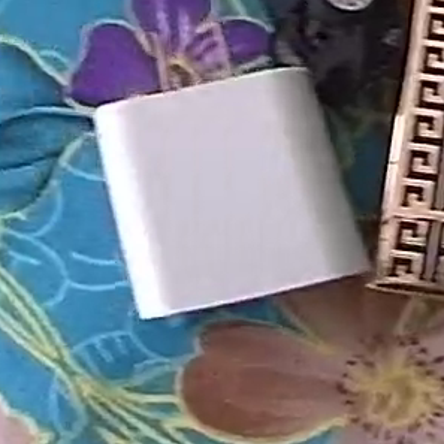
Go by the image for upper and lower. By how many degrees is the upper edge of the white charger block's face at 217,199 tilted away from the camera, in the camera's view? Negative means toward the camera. 5
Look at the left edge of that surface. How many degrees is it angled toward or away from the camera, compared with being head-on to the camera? Away from the camera by 7°
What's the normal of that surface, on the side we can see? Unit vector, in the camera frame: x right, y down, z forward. (-0.12, -0.07, -0.99)
